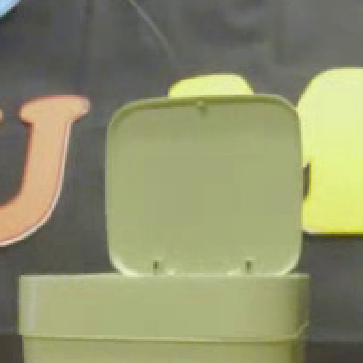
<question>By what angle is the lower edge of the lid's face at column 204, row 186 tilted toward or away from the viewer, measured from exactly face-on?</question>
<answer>6 deg toward the viewer</answer>
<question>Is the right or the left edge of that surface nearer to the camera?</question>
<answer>The right edge</answer>
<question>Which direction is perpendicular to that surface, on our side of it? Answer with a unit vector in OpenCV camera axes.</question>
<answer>[-0.27, -0.12, -0.96]</answer>
